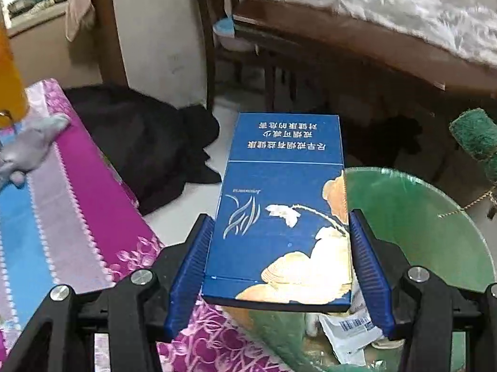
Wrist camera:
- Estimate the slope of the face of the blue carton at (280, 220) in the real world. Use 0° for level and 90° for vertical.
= 8 deg
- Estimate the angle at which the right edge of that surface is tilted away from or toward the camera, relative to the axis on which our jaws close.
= Toward by 2 deg
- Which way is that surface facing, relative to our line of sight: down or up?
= Up
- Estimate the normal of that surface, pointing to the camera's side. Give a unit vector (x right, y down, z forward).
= (-0.10, -0.56, -0.82)
